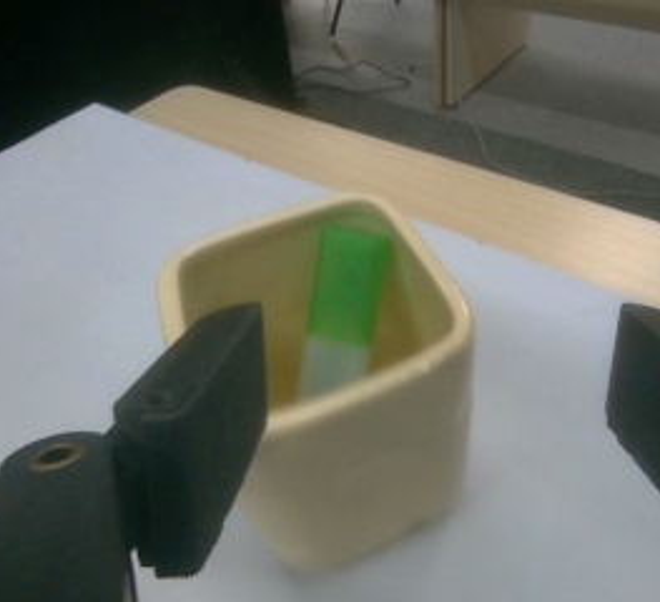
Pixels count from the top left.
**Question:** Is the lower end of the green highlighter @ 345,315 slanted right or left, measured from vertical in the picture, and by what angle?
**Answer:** 10° left

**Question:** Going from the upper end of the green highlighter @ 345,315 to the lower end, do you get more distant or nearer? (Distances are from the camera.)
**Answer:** more distant

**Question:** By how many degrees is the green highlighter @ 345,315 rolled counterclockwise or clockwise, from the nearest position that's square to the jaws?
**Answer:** 11° clockwise

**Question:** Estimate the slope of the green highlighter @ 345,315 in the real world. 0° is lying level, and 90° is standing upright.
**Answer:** 48°

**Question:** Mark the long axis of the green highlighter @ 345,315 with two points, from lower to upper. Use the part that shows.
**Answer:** 329,402 and 360,229

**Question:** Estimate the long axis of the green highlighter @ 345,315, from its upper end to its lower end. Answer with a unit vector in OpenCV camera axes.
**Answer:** (-0.17, 0.97, 0.16)

